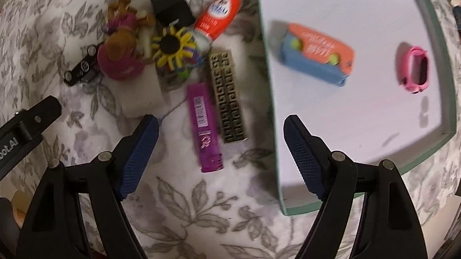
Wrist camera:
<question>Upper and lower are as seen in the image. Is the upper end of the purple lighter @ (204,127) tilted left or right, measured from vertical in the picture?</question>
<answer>Left.</answer>
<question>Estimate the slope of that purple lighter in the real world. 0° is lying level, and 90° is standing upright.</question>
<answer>1 deg.</answer>
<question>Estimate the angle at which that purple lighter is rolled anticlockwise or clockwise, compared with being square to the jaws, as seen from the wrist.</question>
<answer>Anticlockwise by 11 deg.</answer>
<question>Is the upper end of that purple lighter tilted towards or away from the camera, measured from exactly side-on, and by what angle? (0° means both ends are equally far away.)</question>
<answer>Towards by 3 deg.</answer>
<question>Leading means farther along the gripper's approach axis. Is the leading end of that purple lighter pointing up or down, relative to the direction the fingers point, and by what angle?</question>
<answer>Up by 61 deg.</answer>
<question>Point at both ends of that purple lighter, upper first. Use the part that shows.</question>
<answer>(197,83) and (212,171)</answer>
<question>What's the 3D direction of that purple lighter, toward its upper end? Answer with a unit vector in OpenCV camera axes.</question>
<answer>(-0.17, -0.98, -0.08)</answer>
